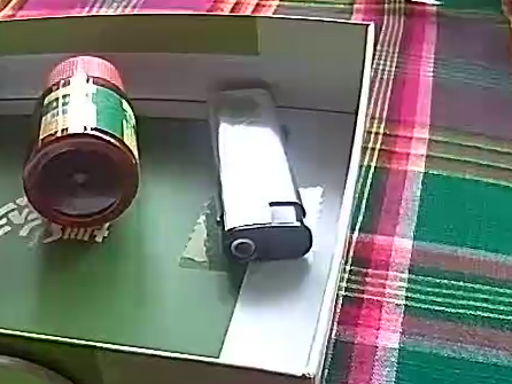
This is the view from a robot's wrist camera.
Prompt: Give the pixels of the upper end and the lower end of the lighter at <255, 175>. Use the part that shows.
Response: <236, 87> and <273, 264>

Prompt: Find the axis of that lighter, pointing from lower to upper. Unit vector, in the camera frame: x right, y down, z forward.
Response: [-0.12, -0.60, 0.79]

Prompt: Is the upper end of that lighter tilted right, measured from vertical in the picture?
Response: No.

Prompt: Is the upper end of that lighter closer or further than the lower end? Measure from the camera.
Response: Further.

